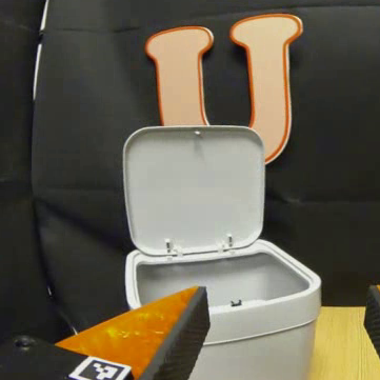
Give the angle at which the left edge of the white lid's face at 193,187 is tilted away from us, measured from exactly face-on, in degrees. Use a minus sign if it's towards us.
-9
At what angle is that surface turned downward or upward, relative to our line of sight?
Down by 15 deg.
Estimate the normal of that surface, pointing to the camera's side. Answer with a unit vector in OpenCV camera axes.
x=0.15, y=0.26, z=-0.95
